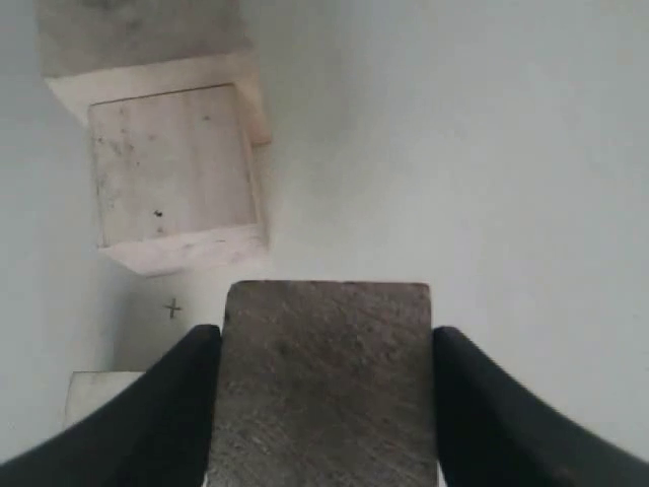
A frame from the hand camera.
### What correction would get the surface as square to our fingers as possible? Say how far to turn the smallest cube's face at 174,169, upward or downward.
Turn it downward by 37°.

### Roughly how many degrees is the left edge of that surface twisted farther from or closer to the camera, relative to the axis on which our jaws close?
Closer to the camera by 1°.

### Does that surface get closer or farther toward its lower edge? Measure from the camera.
Closer.

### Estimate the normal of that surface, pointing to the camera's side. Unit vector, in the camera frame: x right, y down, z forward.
(0.04, -0.24, -0.97)

